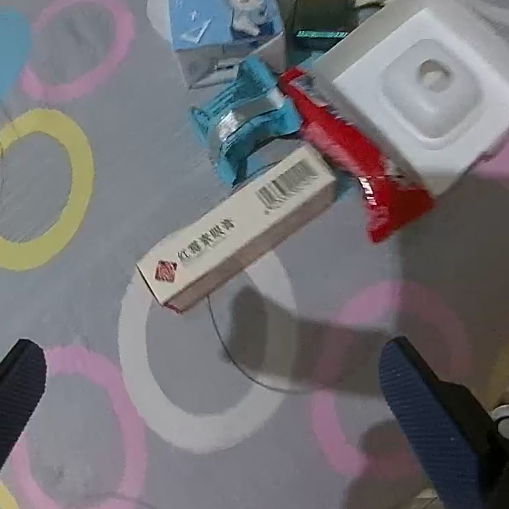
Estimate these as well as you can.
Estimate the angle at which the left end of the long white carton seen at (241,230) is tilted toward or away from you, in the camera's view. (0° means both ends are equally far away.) 4° toward me
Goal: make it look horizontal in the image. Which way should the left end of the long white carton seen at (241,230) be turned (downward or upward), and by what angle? turn it 35° upward
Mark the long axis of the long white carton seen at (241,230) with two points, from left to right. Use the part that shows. (151,293) and (330,166)
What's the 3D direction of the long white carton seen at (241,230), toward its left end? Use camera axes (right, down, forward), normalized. (-0.81, 0.58, -0.06)
